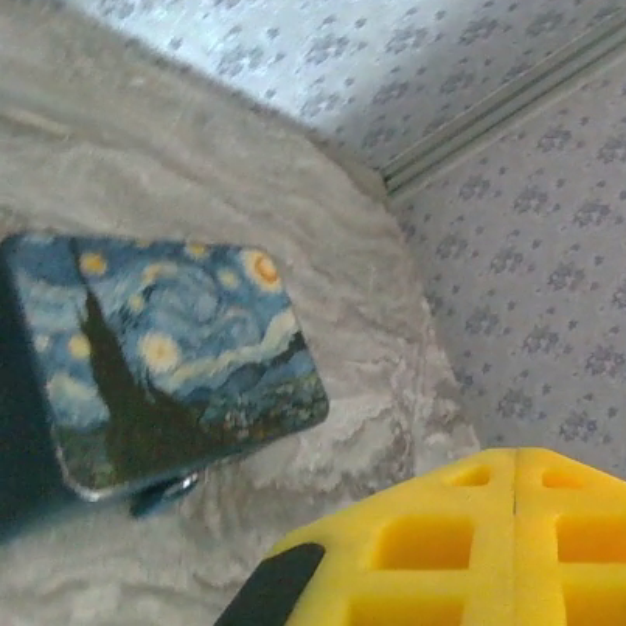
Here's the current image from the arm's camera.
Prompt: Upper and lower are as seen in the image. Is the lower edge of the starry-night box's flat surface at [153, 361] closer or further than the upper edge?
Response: Closer.

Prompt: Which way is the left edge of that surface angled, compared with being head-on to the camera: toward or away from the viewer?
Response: Toward.

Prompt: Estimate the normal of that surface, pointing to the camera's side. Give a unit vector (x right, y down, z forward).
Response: (0.70, -0.42, -0.58)

